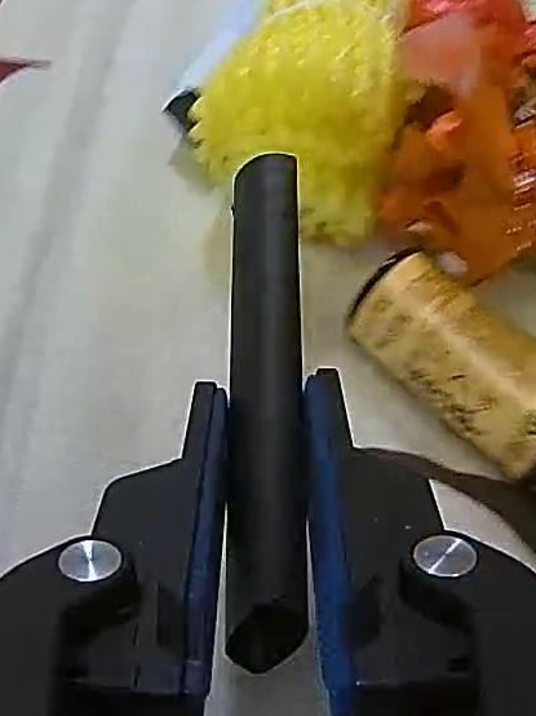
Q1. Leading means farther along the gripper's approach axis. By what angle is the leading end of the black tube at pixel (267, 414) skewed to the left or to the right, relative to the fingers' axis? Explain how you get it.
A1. Ends: upper (268, 154); lower (266, 671)
Axis, lower to upper (right, down, forward): [0.00, -0.83, 0.56]
Fingers: [-0.02, -0.44, 0.90]
Result: 1 degree right

